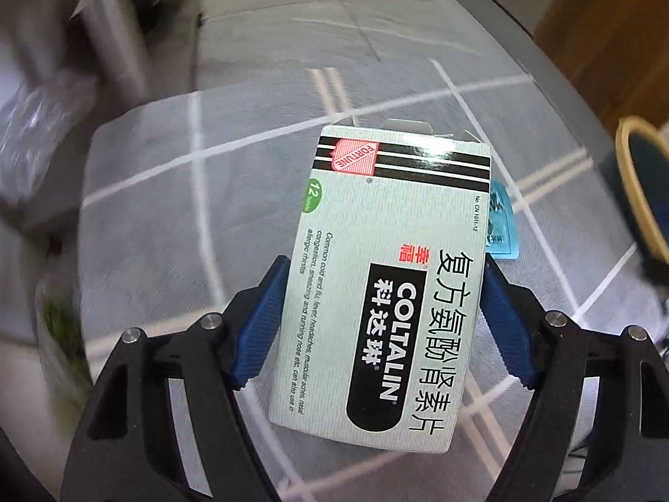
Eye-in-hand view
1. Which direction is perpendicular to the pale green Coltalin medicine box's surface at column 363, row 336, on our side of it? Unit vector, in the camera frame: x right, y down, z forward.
(-0.19, -0.10, -0.98)
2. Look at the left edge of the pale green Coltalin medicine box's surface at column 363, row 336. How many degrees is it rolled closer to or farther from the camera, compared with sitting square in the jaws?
2 deg farther from the camera.
